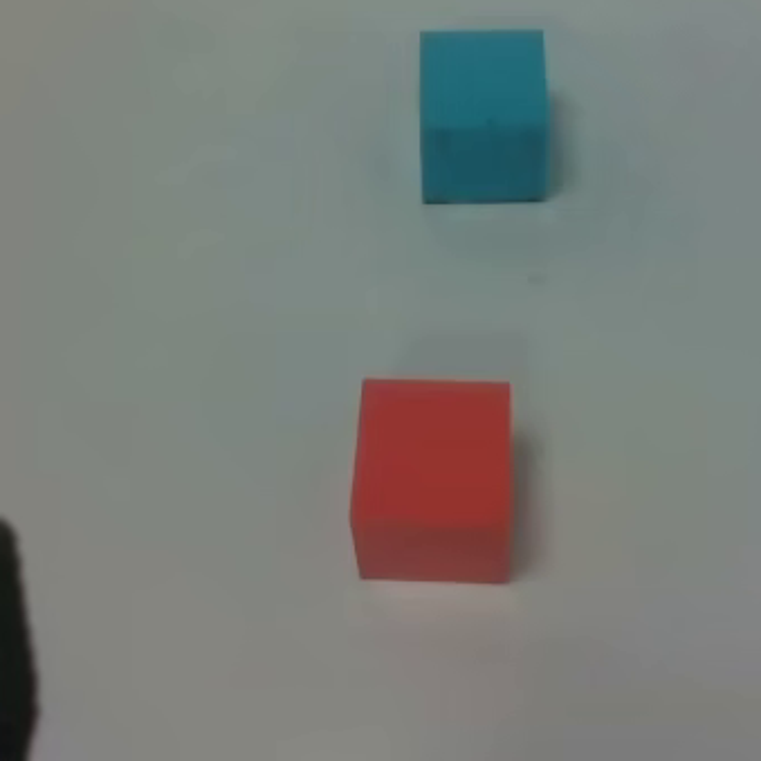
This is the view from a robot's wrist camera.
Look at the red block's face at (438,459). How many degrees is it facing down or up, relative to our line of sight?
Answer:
24° up
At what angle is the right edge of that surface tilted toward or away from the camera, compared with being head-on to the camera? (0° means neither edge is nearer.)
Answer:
3° toward
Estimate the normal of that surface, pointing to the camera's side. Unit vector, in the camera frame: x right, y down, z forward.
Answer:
(-0.09, -0.46, -0.88)
